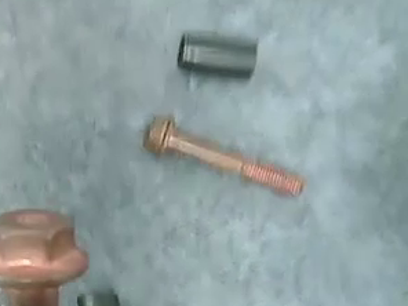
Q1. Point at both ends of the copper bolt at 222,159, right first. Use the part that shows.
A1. 302,189 and 147,130

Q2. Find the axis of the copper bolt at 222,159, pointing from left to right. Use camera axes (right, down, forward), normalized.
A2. [0.92, 0.36, 0.17]

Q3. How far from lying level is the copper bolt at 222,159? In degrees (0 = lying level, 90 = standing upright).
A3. 5 degrees

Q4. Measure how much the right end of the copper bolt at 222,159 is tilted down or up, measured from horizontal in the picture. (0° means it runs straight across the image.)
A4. down by 21 degrees

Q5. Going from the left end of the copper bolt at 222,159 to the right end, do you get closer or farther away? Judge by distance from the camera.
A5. farther away

